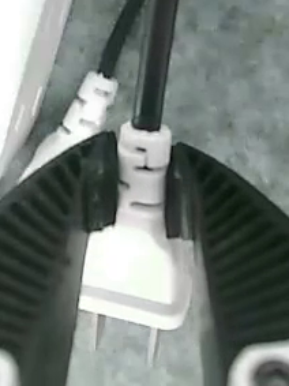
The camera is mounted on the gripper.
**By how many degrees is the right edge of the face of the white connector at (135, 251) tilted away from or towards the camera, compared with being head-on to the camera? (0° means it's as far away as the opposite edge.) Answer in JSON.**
{"direction": "towards", "degrees": 7}

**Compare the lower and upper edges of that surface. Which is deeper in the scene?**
the lower edge

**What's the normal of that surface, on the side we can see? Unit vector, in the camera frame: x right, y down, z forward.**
x=-0.09, y=0.50, z=-0.86

